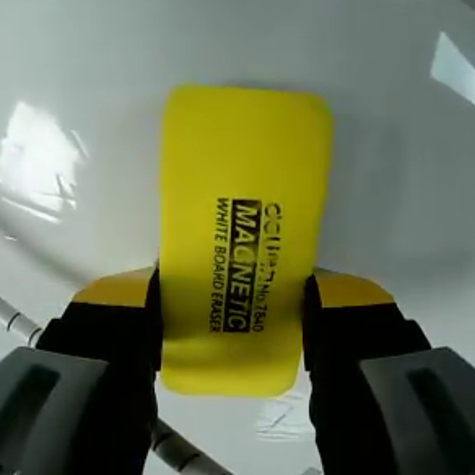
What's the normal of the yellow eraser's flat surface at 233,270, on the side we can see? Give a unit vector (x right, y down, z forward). x=0.04, y=0.30, z=-0.95
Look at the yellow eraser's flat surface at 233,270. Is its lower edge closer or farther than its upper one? Farther.
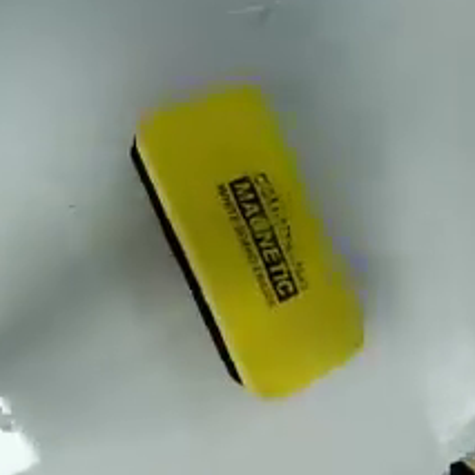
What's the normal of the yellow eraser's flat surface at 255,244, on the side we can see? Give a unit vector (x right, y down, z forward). x=0.32, y=-0.08, z=-0.94
